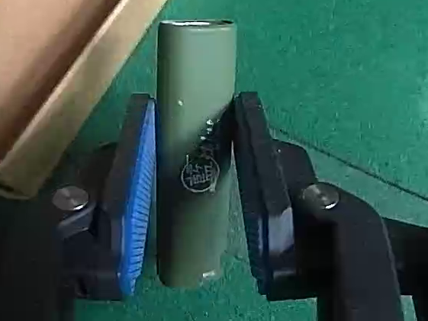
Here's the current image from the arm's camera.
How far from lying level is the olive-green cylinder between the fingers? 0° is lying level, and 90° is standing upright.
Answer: 37 degrees
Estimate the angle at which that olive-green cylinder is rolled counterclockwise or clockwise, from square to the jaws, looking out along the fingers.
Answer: 1 degree clockwise
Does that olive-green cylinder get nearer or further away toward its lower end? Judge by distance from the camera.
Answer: Further away
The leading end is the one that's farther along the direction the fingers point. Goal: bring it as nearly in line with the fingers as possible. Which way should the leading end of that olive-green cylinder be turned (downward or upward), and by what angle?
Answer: Turn it 75 degrees downward
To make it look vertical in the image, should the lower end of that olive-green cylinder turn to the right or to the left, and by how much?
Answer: Turn it 1 degree to the right
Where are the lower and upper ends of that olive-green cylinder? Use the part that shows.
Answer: (191, 287) and (194, 20)
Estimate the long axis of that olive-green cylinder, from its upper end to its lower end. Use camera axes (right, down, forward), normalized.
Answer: (-0.02, 0.93, 0.36)
